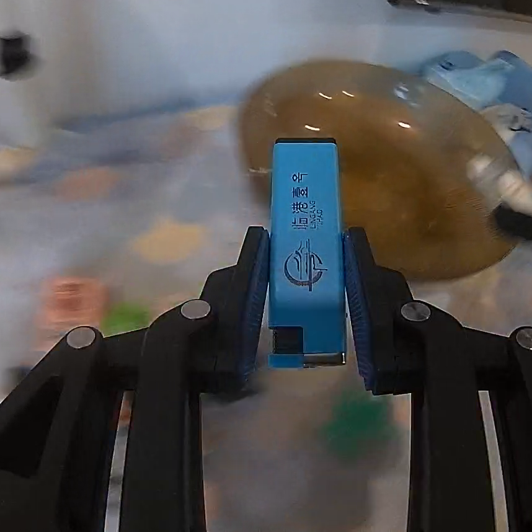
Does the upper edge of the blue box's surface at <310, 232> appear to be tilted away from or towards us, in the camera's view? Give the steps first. Normal (right, down, forward): x=-0.07, y=-0.22, z=-0.97
Result: Away from us
